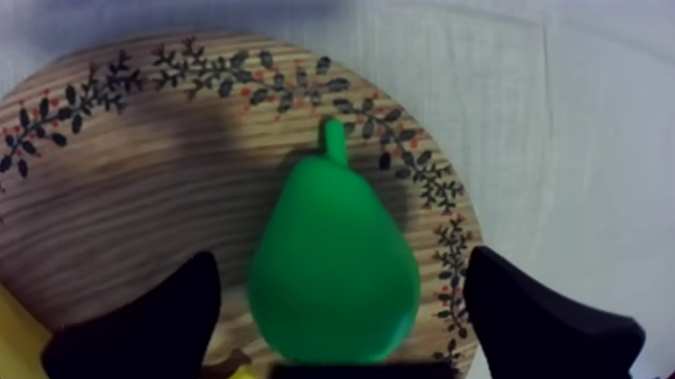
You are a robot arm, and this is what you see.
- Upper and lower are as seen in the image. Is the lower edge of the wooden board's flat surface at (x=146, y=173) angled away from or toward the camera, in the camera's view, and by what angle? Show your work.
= Normal (right, down, forward): (0.33, 0.31, -0.89)
Result: 16° away from the camera
